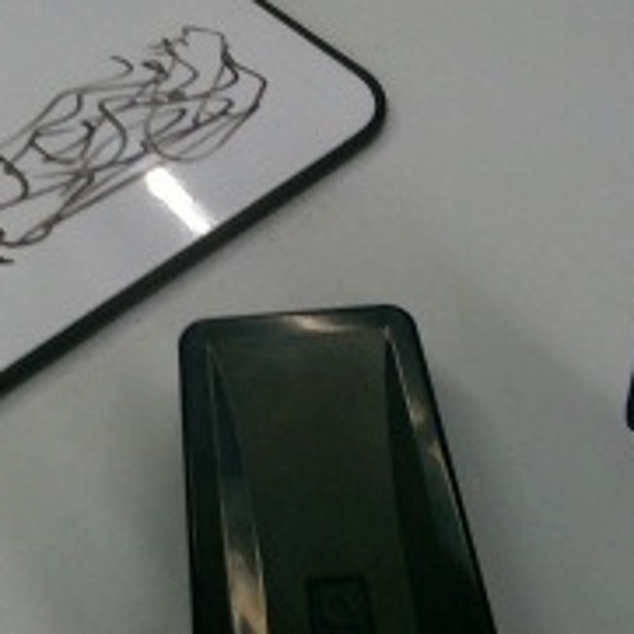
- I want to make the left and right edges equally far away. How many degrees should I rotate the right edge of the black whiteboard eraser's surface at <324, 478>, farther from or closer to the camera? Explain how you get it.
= Normal (right, down, forward): x=0.06, y=-0.48, z=-0.87
Result: turn it closer to the camera by 4 degrees
